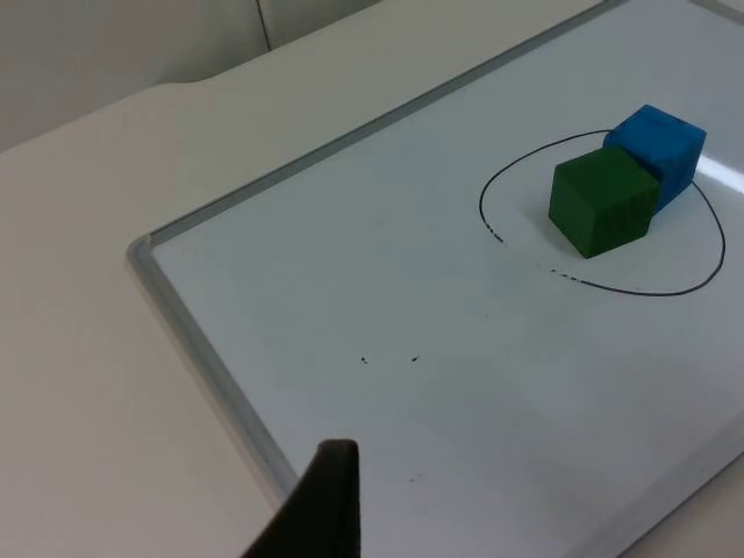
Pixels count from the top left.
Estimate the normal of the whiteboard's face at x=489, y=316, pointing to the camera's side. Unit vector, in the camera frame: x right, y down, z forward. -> (-0.12, -0.66, -0.74)
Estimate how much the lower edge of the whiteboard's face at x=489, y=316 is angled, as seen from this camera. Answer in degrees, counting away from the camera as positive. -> -38
